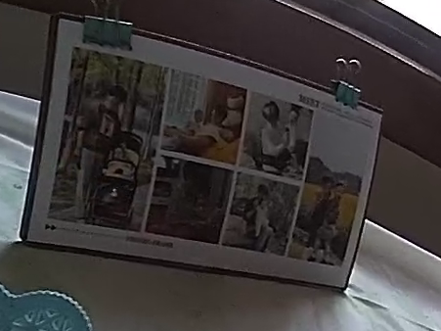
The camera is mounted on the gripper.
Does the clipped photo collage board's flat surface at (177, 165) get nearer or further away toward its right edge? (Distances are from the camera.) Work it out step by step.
Normal (right, down, forward): x=0.51, y=0.17, z=-0.84
Result: Further away.
